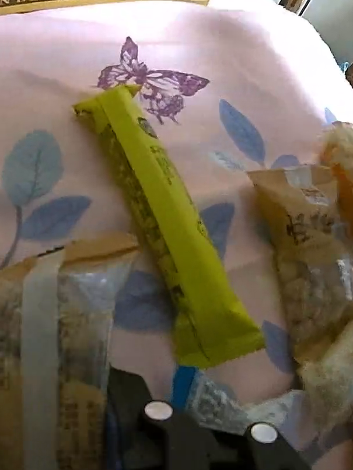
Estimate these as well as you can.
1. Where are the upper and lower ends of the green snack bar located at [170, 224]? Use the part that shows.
[102, 89] and [223, 365]
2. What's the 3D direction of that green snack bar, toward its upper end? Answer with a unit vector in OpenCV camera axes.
(-0.40, -0.90, 0.18)
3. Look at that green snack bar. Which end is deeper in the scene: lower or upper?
upper
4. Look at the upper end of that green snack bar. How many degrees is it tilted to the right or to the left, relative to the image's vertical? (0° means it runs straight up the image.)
24° left
